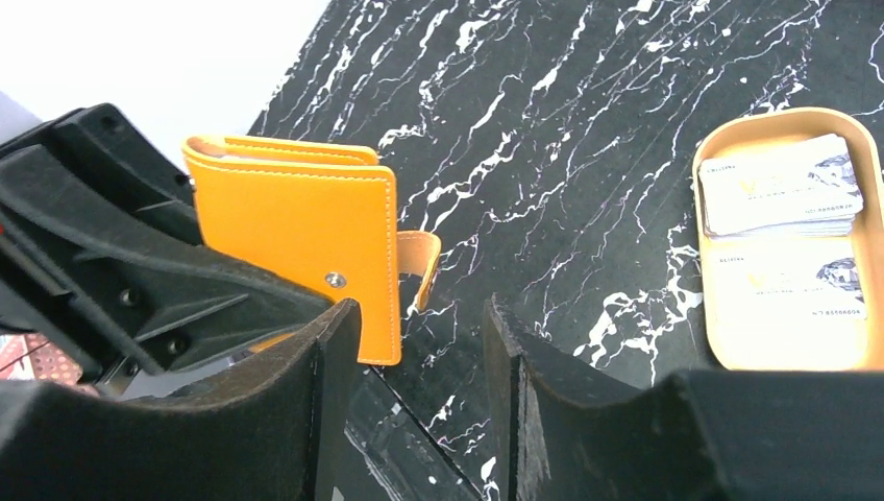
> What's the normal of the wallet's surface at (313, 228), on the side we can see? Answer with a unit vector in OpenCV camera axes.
x=-0.09, y=0.60, z=-0.79
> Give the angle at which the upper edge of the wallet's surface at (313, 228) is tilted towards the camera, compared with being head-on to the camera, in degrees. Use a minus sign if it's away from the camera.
37
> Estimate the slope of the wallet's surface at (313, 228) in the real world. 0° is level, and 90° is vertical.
54 degrees
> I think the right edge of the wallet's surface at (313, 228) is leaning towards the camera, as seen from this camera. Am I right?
yes
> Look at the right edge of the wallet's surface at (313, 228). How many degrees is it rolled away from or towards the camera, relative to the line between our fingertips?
6 degrees towards
